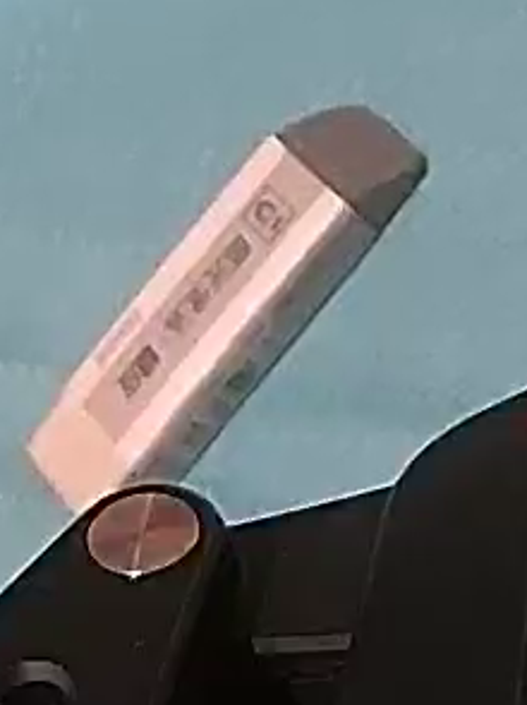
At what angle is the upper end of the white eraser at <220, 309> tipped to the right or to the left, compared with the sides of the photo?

Right by 39°

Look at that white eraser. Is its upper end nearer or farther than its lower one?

Nearer

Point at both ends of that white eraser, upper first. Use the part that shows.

<380, 117> and <65, 502>

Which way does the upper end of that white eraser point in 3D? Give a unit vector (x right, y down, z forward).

[0.64, -0.76, -0.15]

